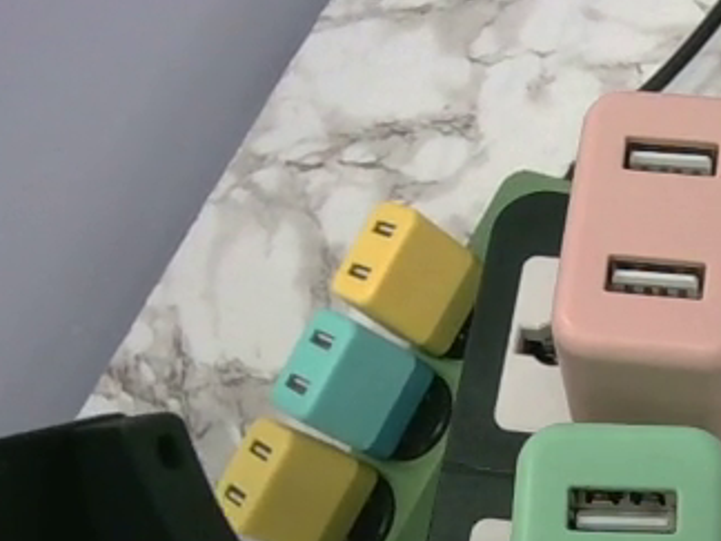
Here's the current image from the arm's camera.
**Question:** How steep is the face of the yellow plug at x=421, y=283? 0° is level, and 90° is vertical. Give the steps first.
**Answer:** Normal (right, down, forward): [0.53, 0.18, -0.83]
Up: [-0.64, -0.47, -0.61]
Result: 85°.

